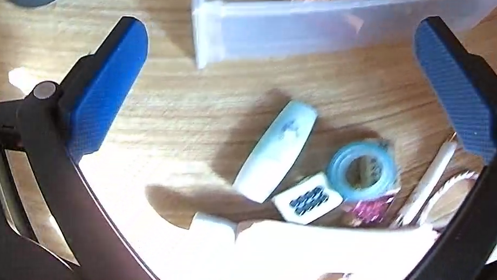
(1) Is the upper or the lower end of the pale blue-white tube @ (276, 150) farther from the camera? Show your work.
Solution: Ends: upper (304, 102); lower (246, 197)
Axis, lower to upper (right, down, forward): [0.51, -0.83, 0.20]
Result: Upper.
